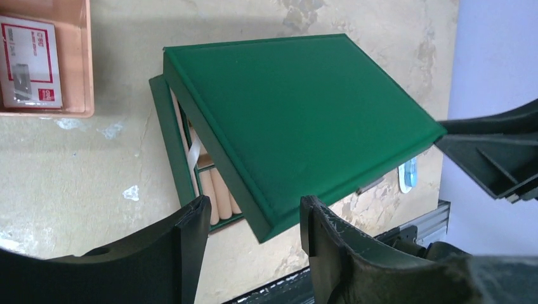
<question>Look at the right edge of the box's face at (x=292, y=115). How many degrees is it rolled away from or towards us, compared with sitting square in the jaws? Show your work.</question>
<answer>Normal (right, down, forward): [0.28, -0.55, -0.79]
Line between the fingertips: [1.00, 0.01, -0.01]
Result: 16 degrees away</answer>
